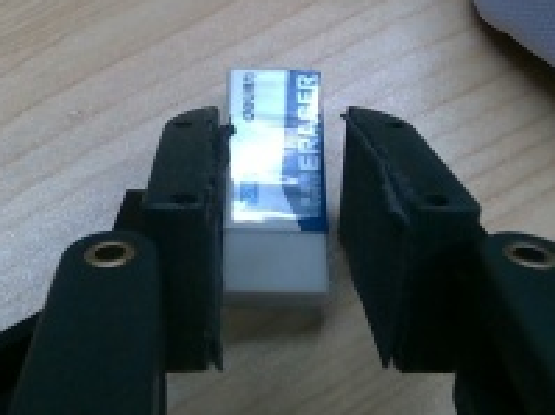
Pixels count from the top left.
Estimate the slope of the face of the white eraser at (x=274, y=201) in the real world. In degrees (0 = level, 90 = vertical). 2°
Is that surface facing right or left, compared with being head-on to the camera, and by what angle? 2° right
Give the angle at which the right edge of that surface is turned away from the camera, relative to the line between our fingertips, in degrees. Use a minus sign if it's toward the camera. -2
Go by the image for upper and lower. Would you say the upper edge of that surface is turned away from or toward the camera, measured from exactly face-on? away from the camera
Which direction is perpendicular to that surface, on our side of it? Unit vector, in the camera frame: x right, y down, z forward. [0.04, -0.38, -0.93]
